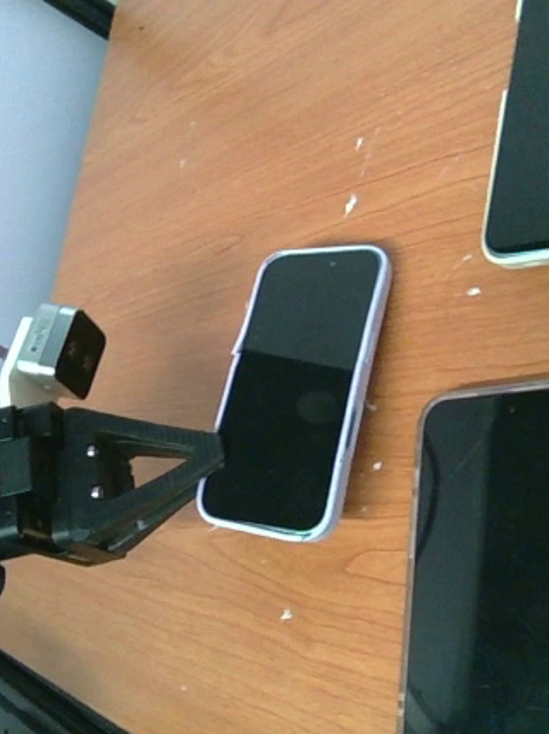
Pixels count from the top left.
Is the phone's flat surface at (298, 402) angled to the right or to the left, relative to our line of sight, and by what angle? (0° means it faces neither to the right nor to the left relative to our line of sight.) left by 36°
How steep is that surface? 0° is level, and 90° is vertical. 13°
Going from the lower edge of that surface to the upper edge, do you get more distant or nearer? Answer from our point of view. more distant
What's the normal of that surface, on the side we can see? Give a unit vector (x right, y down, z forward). [-0.58, -0.38, -0.72]
